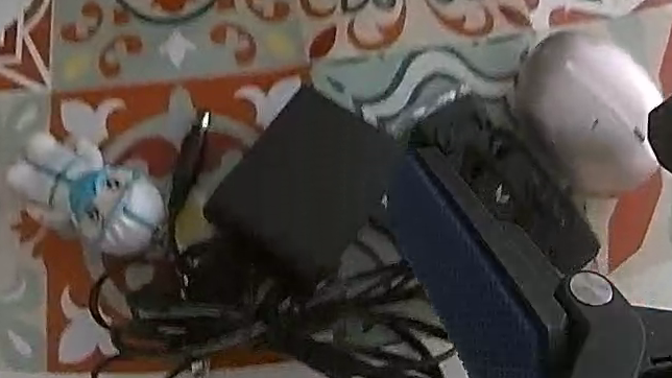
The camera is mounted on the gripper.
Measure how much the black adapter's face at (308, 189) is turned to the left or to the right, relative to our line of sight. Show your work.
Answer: Normal (right, down, forward): [0.13, -0.37, -0.92]
Result: To the right by 6°.
